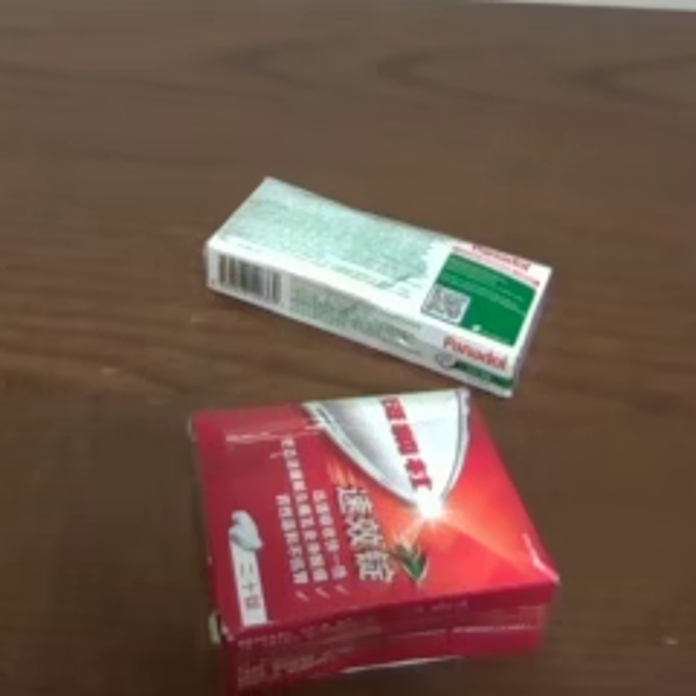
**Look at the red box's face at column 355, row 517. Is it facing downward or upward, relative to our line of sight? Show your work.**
Normal (right, down, forward): x=0.10, y=-0.72, z=-0.69
Result: up

